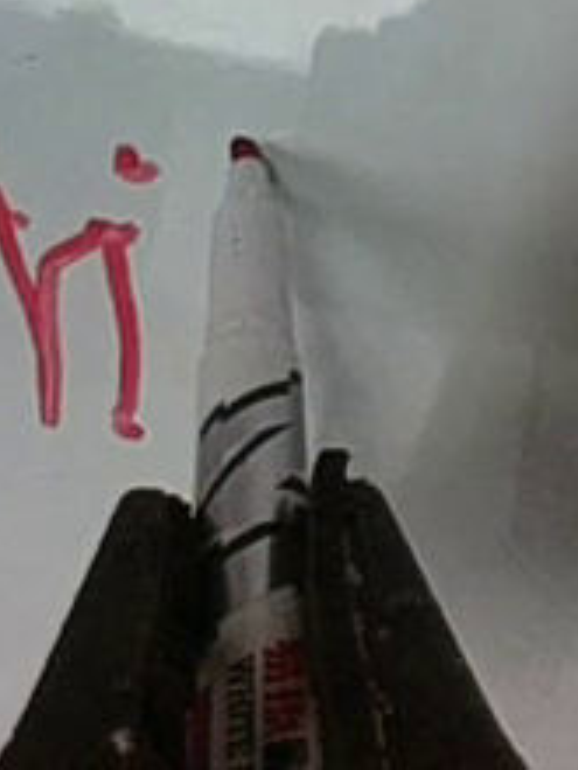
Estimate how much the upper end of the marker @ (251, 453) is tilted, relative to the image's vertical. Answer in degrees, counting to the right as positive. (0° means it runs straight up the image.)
-1
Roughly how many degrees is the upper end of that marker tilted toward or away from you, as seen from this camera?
away by 52 degrees
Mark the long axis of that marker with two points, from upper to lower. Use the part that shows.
(247, 138) and (255, 769)
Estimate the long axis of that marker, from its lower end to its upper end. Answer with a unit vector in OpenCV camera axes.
x=-0.04, y=-0.63, z=0.78
